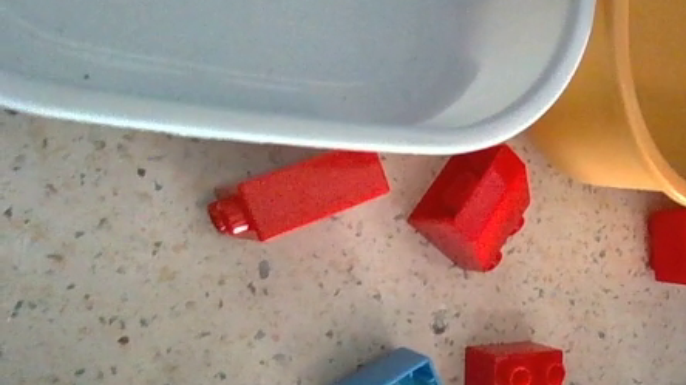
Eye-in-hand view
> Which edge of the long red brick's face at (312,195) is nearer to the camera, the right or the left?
The left edge.
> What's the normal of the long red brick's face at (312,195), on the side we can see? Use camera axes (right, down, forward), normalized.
(0.35, 0.01, -0.94)
